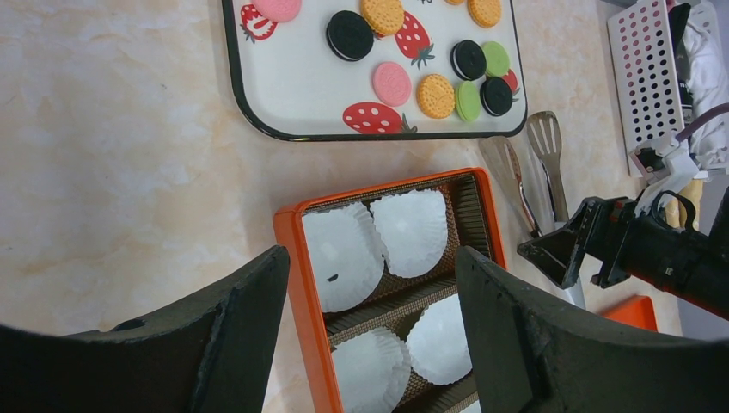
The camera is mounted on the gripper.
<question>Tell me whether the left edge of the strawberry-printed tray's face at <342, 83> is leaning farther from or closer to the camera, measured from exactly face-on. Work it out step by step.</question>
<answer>Normal (right, down, forward): (0.48, -0.08, -0.87)
Result: closer to the camera</answer>
